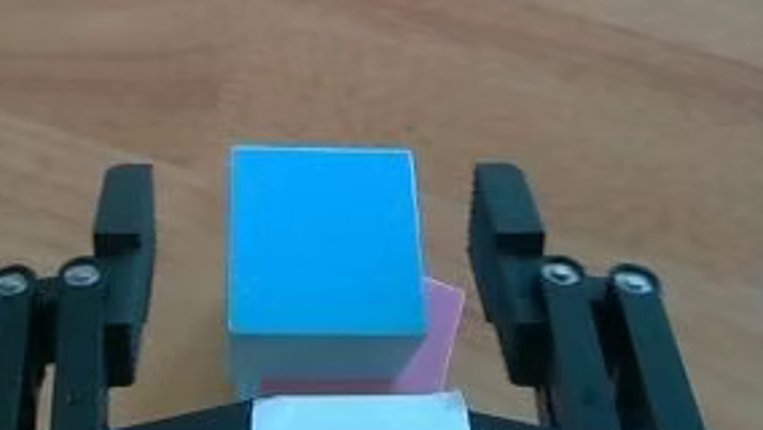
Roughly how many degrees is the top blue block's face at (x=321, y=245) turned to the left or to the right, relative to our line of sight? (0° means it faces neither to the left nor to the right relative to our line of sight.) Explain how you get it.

Normal (right, down, forward): [0.10, -0.31, -0.95]
Result: Right by 3 degrees.

